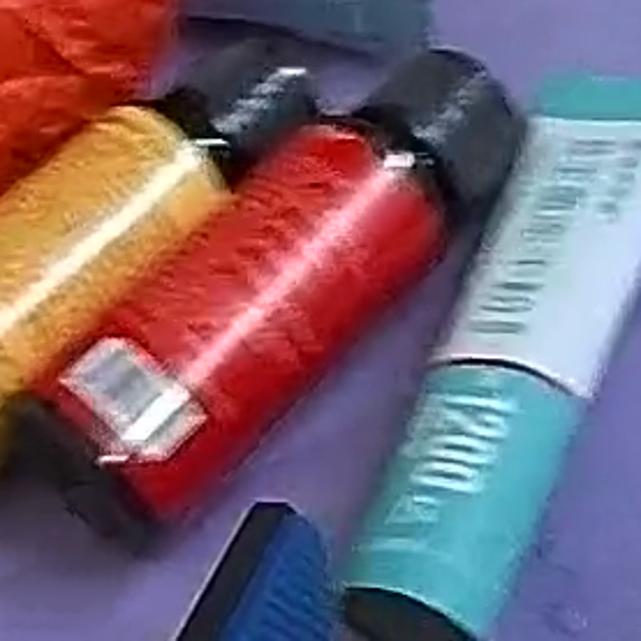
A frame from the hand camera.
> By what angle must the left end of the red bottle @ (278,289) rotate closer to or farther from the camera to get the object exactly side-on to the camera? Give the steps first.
Ends: left (66,500); right (497,81)
Axis, right to left (right, down, forward): x=-0.64, y=0.64, z=-0.43
Result: Turn it 26 degrees farther from the camera.
